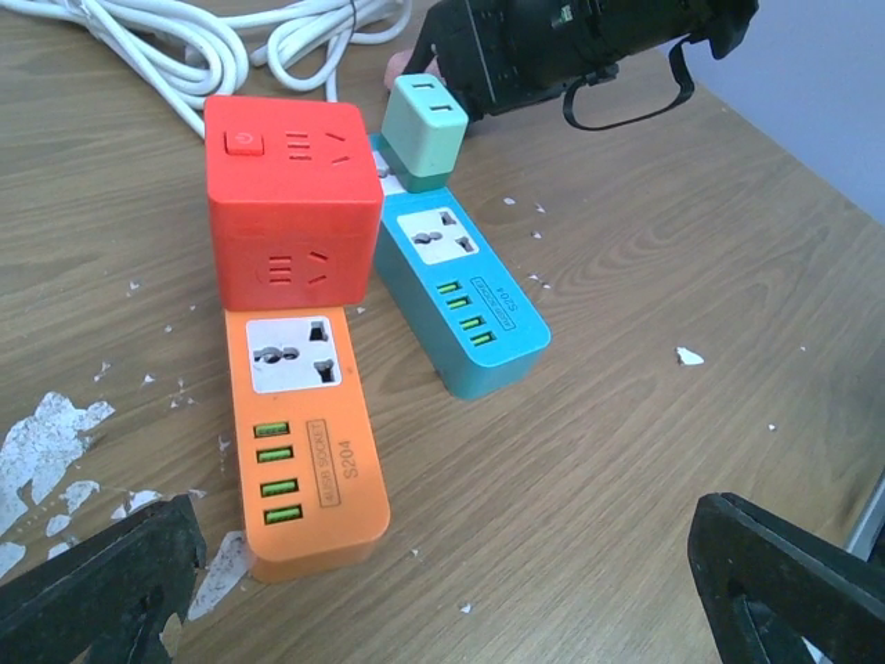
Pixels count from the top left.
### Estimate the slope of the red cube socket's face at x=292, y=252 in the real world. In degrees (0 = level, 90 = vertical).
88°

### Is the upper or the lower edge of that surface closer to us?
Upper

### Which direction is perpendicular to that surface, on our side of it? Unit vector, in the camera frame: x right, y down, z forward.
(0.26, 0.81, -0.53)

